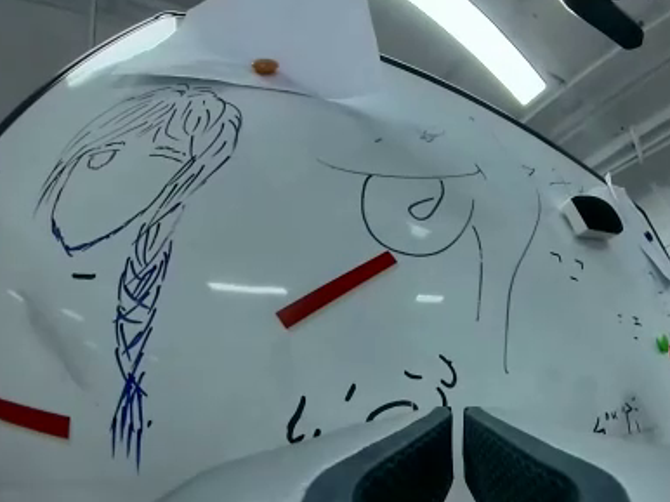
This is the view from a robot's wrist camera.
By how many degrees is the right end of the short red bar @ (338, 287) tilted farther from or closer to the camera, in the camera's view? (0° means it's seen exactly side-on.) Farther by 22°.
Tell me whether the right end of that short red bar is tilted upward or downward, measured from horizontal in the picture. Up.
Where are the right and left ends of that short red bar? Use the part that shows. (393, 255) and (280, 321)
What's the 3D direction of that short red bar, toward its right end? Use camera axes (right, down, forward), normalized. (0.82, -0.41, 0.40)
